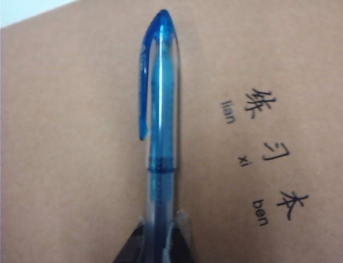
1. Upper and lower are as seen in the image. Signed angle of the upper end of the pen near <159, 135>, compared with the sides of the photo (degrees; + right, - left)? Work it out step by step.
Ends: upper <158, 9>; lower <160, 262>
Result: 0
